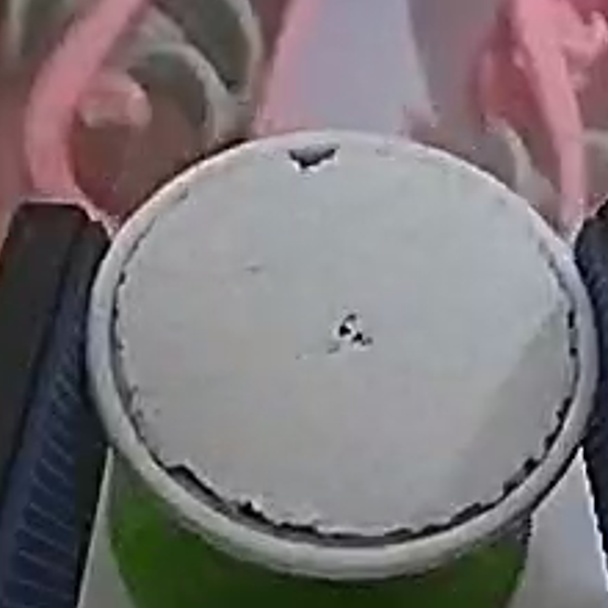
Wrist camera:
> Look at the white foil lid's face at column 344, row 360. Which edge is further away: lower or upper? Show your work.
Normal (right, down, forward): (0.10, -0.41, -0.90)
Result: the upper edge
